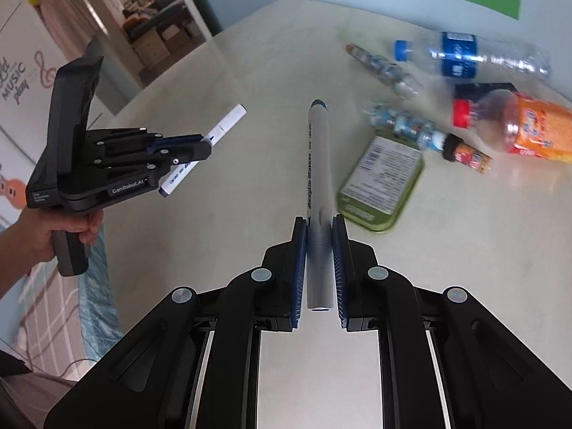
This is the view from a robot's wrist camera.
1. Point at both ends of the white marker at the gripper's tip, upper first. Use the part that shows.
column 319, row 100 and column 319, row 310
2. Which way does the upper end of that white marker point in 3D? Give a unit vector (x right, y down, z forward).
[0.06, -0.94, 0.34]
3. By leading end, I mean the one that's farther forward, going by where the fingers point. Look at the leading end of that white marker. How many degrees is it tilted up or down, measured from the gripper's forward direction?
43° up
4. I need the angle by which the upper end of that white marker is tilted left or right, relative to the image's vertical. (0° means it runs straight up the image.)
0°
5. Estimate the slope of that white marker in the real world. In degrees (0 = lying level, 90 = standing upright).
4°
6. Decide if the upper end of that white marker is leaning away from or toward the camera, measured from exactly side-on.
away
